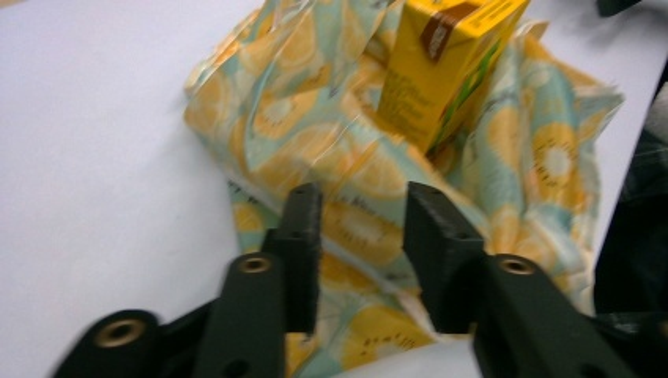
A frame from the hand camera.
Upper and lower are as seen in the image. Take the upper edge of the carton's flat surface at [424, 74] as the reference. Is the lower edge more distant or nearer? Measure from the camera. more distant
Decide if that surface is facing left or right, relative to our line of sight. left
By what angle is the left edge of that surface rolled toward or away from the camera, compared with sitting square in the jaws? 41 deg away
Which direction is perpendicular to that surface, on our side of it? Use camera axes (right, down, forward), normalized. (-0.65, 0.56, -0.51)
